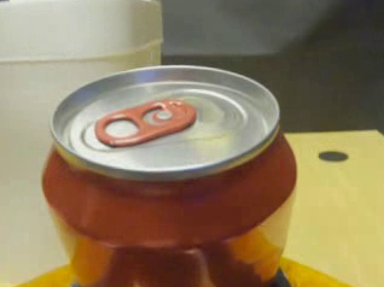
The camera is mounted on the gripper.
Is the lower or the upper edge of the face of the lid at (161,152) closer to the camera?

The lower edge.

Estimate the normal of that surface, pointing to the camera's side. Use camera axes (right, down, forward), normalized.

[-0.02, -0.77, -0.64]

